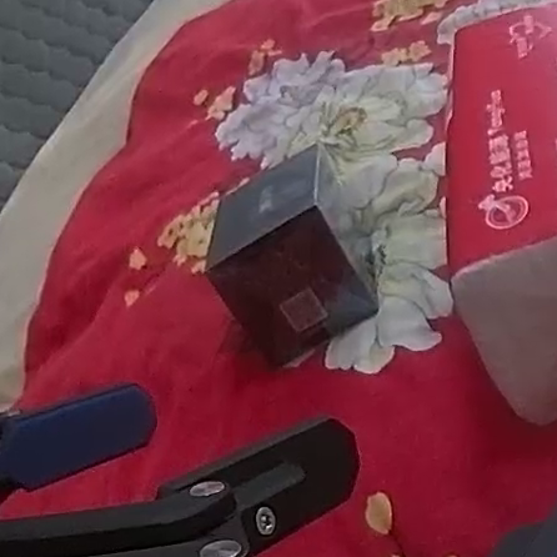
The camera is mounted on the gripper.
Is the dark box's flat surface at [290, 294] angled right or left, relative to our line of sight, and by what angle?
left by 2°
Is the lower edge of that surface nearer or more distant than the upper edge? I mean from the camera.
more distant
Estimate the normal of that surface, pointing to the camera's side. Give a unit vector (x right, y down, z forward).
x=-0.04, y=0.53, z=-0.84
